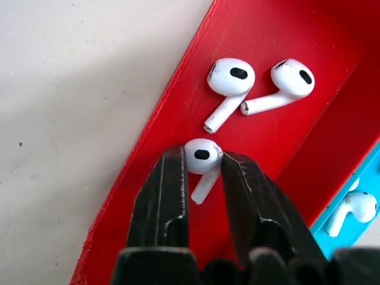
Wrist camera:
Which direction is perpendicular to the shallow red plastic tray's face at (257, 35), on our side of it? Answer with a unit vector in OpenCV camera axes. (0.17, 0.30, -0.94)
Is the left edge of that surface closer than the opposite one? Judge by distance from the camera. yes
